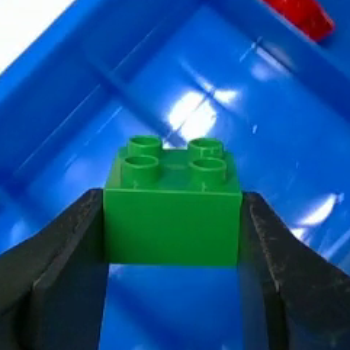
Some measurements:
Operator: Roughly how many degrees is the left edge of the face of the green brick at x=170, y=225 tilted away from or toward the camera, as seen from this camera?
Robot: 4 degrees away.
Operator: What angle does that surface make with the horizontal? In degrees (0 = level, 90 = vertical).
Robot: 29 degrees.
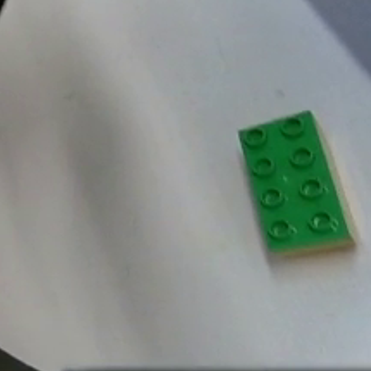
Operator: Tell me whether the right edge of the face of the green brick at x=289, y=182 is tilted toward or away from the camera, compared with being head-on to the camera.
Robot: Toward.
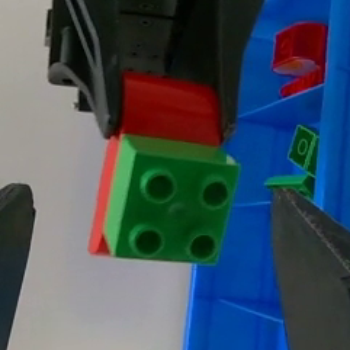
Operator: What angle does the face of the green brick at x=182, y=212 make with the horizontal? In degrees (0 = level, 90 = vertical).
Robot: 89 degrees.
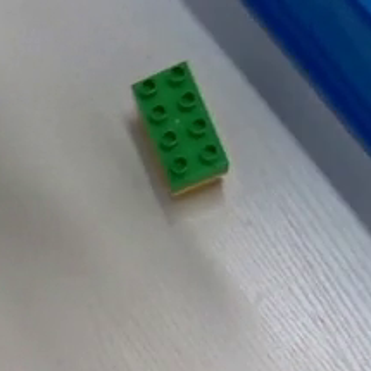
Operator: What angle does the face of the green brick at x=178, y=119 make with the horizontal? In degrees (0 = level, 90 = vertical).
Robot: 0 degrees.
